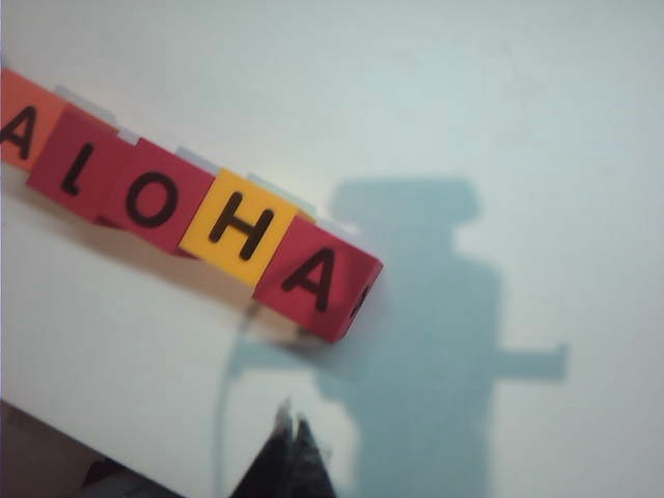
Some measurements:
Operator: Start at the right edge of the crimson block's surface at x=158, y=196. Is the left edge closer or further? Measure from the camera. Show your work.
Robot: Normal (right, down, forward): x=-0.16, y=-0.05, z=-0.99
Result: Further.
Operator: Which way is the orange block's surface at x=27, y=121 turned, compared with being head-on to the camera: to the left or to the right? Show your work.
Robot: Normal (right, down, forward): x=-0.15, y=-0.06, z=-0.99
Result: To the left.
